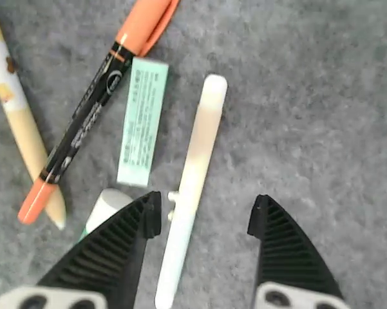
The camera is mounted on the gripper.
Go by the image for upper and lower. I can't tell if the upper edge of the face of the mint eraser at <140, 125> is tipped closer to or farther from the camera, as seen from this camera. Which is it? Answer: Closer.
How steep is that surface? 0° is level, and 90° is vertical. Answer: 5°.
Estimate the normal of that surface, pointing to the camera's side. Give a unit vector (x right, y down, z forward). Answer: x=0.06, y=0.28, z=-0.96
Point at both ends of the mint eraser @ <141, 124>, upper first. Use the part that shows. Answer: <151, 60> and <131, 185>
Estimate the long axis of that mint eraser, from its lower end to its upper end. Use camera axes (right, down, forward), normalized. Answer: x=0.20, y=-0.94, z=-0.27
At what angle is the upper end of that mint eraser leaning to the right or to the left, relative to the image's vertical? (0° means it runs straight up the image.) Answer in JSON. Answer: {"direction": "right", "degrees": 9}
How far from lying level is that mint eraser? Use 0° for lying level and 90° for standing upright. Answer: 1°.
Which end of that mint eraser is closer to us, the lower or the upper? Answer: Upper.
